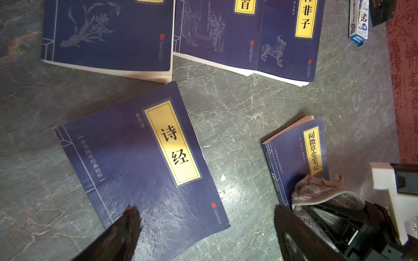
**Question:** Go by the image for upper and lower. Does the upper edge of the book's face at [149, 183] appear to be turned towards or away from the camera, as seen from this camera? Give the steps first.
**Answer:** Normal (right, down, forward): x=0.29, y=0.08, z=-0.95
Result: Towards

